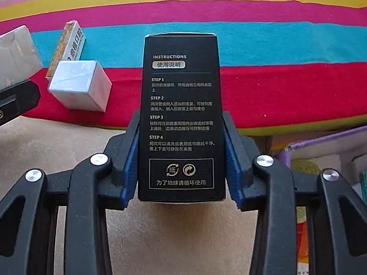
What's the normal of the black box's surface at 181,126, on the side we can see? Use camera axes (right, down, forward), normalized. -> [0.04, -0.16, -0.99]
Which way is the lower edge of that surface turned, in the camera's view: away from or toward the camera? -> toward
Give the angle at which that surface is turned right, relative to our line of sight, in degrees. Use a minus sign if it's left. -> 2
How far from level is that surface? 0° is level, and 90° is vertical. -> 10°
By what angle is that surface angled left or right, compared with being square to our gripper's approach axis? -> 1° right
